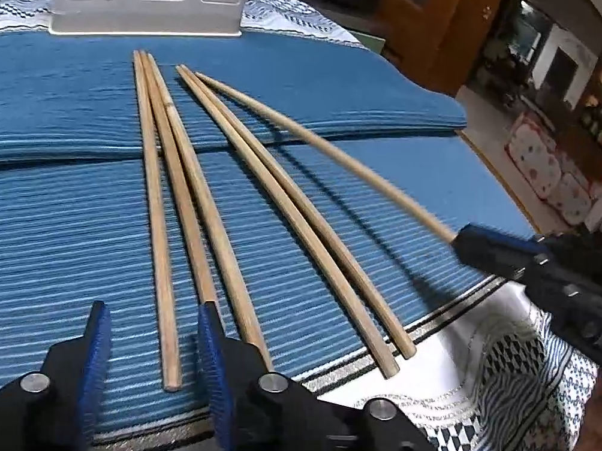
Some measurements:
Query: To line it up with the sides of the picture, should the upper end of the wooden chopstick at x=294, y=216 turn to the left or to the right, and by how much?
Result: Turn it 35 degrees right
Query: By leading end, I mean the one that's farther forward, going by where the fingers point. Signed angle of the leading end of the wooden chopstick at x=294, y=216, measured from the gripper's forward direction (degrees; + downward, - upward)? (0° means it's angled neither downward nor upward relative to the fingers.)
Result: -41
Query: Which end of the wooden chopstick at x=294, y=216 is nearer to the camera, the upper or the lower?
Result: Lower
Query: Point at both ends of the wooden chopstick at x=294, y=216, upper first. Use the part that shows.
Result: x=178, y=66 and x=392, y=375
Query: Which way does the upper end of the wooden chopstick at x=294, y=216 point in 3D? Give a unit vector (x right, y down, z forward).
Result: x=-0.55, y=-0.78, z=0.31
